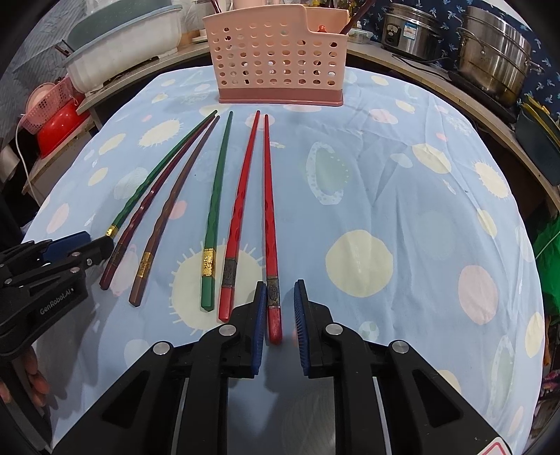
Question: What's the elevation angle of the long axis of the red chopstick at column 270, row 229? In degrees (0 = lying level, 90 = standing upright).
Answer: 1 degree

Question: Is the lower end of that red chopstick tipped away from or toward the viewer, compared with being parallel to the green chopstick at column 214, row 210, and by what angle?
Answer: 0 degrees

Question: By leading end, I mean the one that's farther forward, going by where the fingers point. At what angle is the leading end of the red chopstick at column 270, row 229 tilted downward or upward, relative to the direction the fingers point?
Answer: up by 43 degrees

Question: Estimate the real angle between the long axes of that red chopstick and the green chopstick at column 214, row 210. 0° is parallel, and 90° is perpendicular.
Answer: 1 degree

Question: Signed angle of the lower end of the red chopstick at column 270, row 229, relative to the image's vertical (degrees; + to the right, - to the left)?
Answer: 2

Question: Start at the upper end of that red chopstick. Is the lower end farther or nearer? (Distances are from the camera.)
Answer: nearer

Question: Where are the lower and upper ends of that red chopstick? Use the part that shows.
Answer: column 276, row 344 and column 266, row 114

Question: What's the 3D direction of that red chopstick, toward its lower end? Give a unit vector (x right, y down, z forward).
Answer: x=0.06, y=0.83, z=-0.56

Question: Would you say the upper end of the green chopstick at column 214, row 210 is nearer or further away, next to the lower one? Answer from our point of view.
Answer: further away

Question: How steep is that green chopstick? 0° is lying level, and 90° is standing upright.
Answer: 1 degree

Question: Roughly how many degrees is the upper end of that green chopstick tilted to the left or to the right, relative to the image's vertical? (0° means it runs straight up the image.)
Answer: right by 7 degrees

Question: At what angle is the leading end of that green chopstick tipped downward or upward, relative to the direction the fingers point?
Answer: up by 43 degrees

